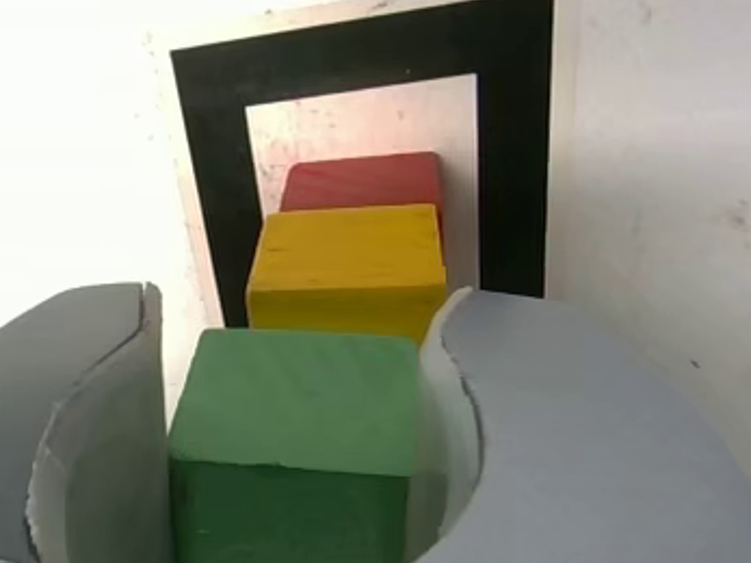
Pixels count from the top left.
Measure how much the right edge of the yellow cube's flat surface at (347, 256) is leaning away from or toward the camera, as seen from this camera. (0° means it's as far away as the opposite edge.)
5 deg toward the camera
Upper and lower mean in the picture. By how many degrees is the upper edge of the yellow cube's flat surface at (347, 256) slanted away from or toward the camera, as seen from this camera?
62 deg away from the camera
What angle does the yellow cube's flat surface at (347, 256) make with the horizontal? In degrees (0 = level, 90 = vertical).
89 deg
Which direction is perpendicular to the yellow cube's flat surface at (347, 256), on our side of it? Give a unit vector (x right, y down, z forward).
(-0.02, -0.87, -0.49)
